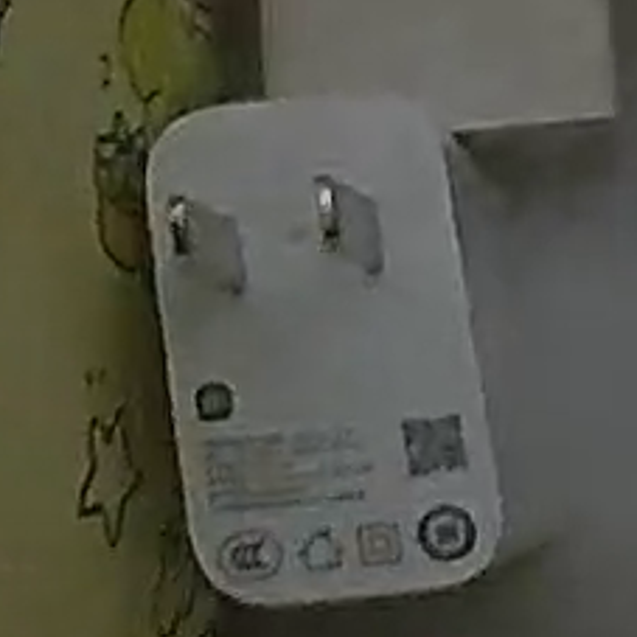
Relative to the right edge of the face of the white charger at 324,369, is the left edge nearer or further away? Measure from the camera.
Further away.
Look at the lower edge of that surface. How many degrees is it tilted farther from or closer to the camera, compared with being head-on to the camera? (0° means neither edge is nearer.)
0 deg.
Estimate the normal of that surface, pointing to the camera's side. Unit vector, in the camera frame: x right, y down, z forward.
x=-0.23, y=-0.03, z=-0.97
